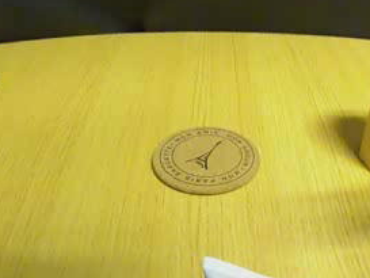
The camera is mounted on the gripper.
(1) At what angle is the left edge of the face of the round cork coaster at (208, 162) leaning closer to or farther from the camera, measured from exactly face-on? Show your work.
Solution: Normal (right, down, forward): [-0.03, -0.78, -0.63]
Result: 0°
